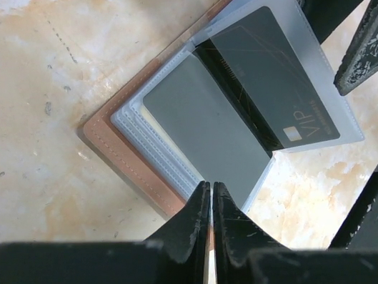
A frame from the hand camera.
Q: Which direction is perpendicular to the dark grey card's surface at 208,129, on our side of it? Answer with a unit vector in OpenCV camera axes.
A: (0.55, -0.08, -0.83)
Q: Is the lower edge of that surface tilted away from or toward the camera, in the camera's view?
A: toward
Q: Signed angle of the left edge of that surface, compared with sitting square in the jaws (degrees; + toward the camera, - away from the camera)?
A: 38
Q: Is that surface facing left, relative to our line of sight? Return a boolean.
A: false
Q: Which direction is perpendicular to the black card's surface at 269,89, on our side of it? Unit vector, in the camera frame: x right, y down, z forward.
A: (-0.44, 0.64, -0.62)
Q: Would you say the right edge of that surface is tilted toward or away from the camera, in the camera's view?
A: toward
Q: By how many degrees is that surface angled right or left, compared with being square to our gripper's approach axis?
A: 23 deg left
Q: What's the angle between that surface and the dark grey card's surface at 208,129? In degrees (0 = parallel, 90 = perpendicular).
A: 77 deg
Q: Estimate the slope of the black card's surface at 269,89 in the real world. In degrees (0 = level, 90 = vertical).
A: 71 deg
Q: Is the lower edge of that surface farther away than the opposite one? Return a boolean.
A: true
